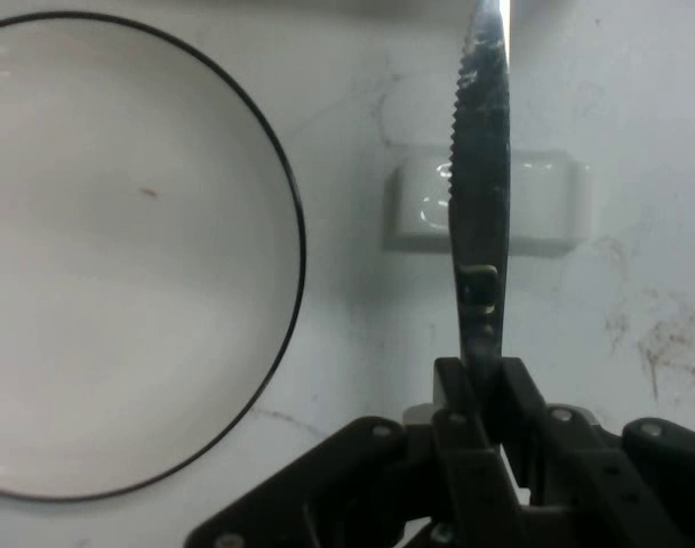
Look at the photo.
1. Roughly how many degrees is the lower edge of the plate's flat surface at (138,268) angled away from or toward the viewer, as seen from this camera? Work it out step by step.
Normal (right, down, forward): (-0.06, -0.05, -1.00)
Result: toward by 3°
